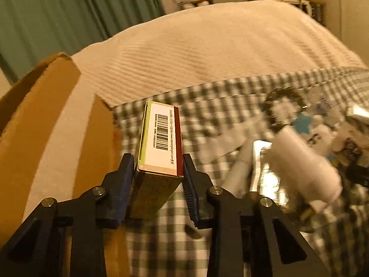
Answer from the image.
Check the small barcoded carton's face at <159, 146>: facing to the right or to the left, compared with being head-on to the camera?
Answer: right
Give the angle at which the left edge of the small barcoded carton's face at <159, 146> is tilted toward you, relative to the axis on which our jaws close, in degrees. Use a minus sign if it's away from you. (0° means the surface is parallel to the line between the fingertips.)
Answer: 11
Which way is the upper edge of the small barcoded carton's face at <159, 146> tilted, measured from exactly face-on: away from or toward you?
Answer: away
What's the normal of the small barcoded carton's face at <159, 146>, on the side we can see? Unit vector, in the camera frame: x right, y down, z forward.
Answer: (0.31, -0.59, -0.74)
